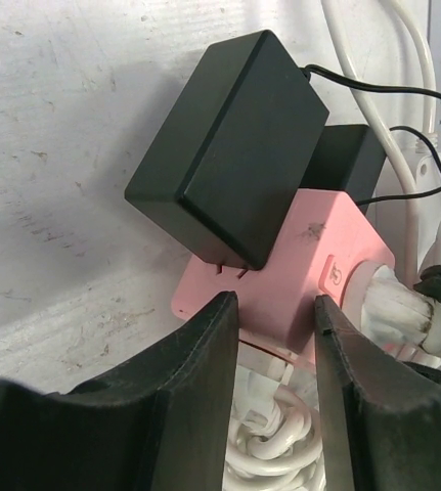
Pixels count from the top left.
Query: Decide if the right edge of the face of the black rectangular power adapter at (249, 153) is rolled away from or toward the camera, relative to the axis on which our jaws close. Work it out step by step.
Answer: Normal (right, down, forward): [0.62, 0.04, -0.78]
Line between the fingertips: [0.99, 0.01, -0.17]
Result: away
